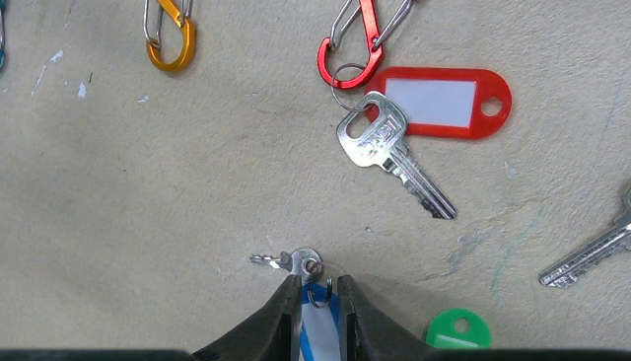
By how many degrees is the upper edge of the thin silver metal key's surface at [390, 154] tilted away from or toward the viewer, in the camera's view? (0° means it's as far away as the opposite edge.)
Toward by 5 degrees.
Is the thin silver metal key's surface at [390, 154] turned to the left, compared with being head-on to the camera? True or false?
True.
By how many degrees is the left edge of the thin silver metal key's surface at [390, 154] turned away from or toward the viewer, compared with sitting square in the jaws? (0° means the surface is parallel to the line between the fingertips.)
Away by 23 degrees.
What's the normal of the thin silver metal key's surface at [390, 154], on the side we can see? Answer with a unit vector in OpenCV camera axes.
[-0.40, 0.15, -0.90]
